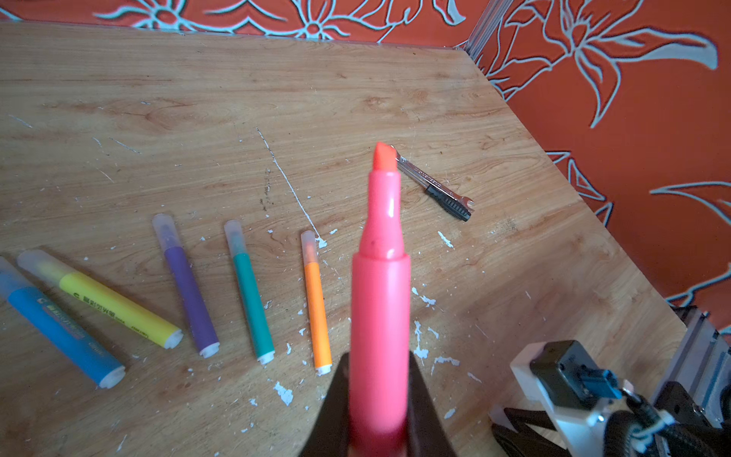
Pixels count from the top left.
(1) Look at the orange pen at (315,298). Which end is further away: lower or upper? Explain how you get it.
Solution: Ends: upper (306,230); lower (325,374)
Axis, lower to upper (right, down, forward): [-0.22, -0.89, 0.39]
Result: the upper end
